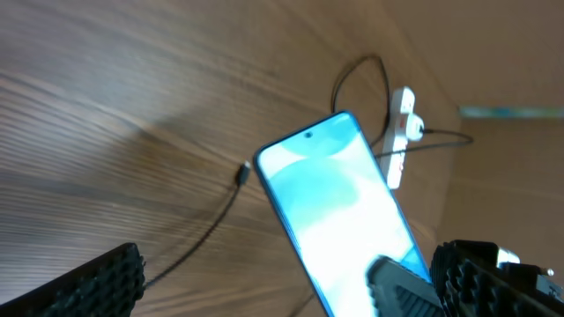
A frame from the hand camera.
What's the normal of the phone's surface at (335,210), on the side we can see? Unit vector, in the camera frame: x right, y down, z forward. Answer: [0.32, -0.12, -0.94]
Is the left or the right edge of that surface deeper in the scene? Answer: Right
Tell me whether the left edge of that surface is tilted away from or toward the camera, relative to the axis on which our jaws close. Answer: Toward
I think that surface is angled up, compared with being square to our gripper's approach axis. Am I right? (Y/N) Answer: Y
